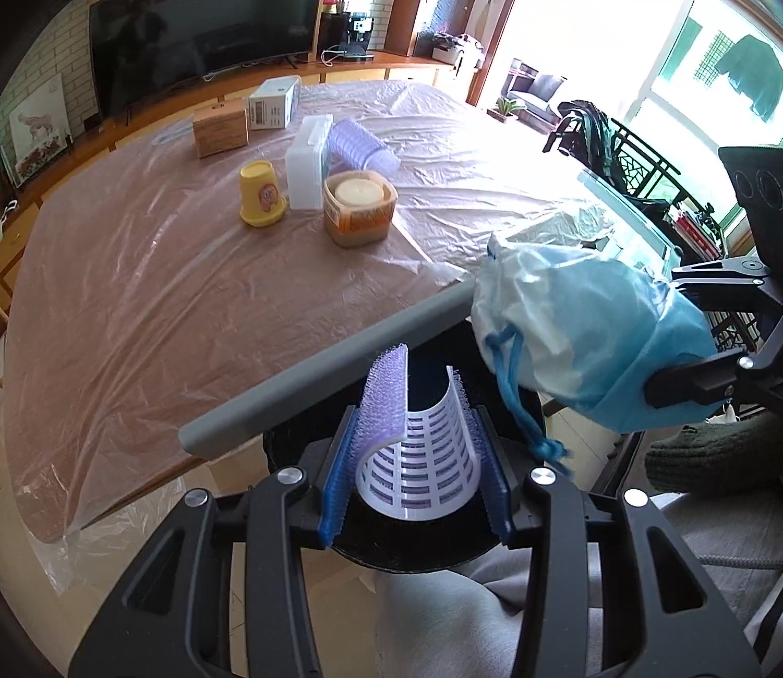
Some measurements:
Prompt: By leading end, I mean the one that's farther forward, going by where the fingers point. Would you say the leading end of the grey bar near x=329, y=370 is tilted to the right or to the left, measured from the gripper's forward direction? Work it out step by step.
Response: Ends: right x=477, y=288; left x=185, y=453
Axis, left to right (right, down, forward): x=0.81, y=-0.45, z=0.37
Fingers: x=0.06, y=-0.26, z=0.96
Result: to the right

